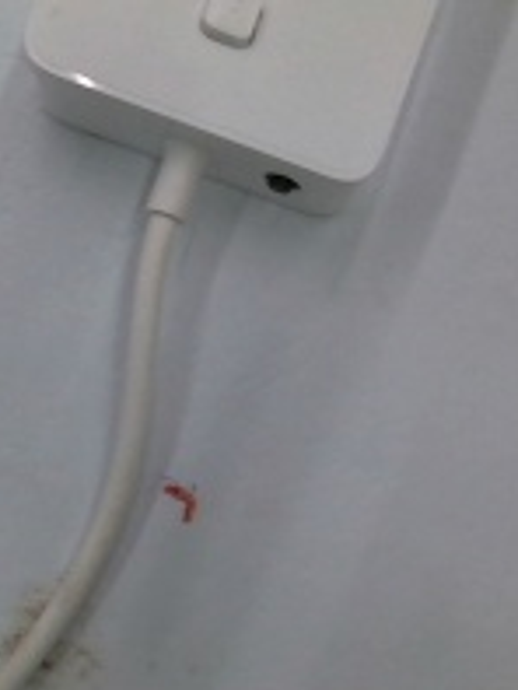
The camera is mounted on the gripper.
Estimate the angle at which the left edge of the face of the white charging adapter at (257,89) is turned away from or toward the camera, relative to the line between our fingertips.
Toward by 2 degrees
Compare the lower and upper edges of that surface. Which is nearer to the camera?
Lower
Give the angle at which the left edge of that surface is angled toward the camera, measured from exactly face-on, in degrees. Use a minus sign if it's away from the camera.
8
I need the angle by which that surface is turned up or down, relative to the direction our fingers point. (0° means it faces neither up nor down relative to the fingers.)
Up by 17 degrees
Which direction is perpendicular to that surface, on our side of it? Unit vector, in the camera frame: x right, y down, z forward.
(0.14, -0.10, -0.99)
